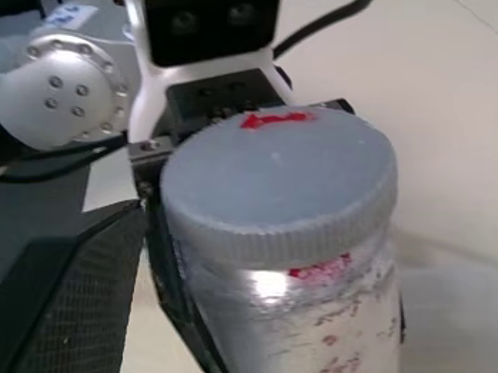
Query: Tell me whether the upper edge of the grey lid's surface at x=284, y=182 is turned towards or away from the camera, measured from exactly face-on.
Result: away from the camera
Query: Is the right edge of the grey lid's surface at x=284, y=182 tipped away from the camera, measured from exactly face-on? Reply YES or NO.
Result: NO
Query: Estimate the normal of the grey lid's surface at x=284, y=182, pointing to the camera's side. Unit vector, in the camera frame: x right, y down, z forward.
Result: x=-0.15, y=-0.81, z=-0.57
